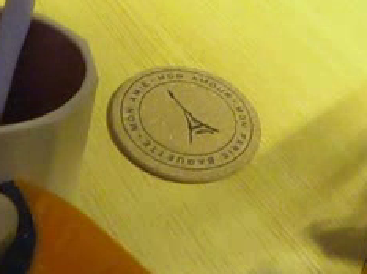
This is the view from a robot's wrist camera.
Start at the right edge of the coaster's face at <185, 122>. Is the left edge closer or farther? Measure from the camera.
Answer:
closer
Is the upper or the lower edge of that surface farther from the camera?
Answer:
upper
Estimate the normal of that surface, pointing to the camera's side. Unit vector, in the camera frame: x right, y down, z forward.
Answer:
(0.34, -0.54, -0.77)
